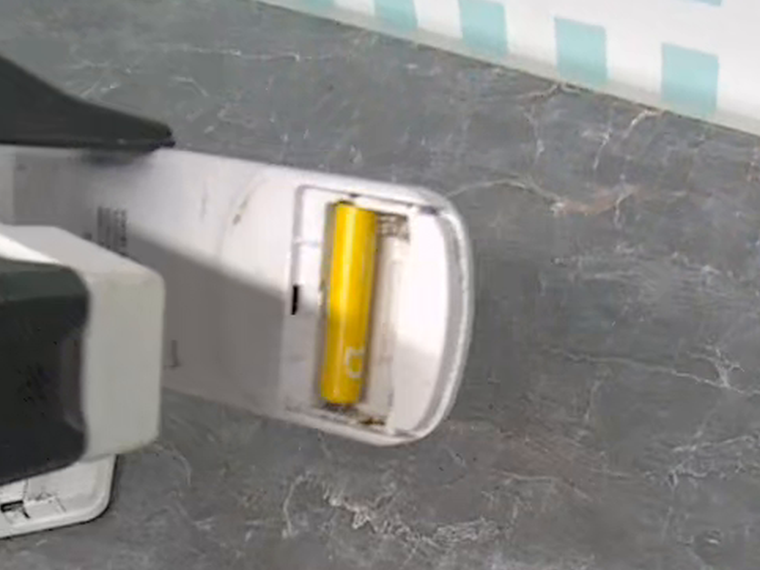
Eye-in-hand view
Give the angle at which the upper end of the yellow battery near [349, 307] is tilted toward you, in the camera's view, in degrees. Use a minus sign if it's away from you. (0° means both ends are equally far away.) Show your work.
Ends: upper [357, 202]; lower [341, 408]
Axis, lower to upper (right, down, forward): x=0.12, y=-0.99, z=-0.08
Result: 6
